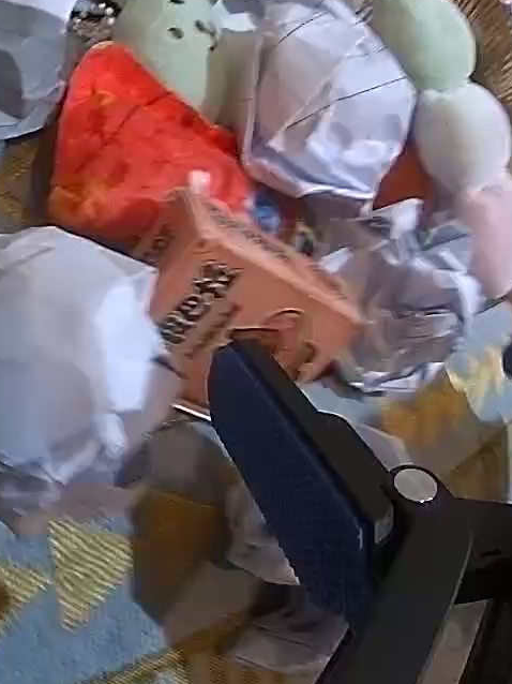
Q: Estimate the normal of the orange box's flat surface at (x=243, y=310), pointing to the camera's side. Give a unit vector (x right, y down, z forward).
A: [0.29, 0.64, -0.71]
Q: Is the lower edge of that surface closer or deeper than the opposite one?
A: Deeper.
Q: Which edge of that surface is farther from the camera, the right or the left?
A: Right.
